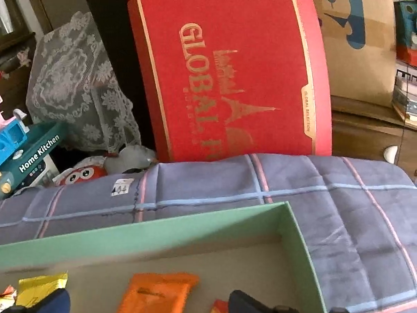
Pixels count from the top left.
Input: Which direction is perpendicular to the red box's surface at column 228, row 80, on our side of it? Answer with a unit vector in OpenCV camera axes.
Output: [-0.12, 0.27, -0.95]
